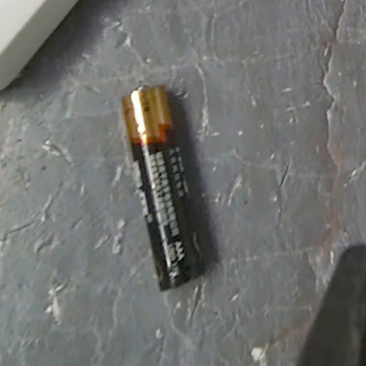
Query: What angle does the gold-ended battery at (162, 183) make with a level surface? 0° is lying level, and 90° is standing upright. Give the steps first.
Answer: Ends: lower (183, 283); upper (141, 88)
Axis, upper to lower (right, down, forward): x=0.28, y=0.96, z=-0.06
Up: x=-0.18, y=0.02, z=-0.98
Result: 1 deg.
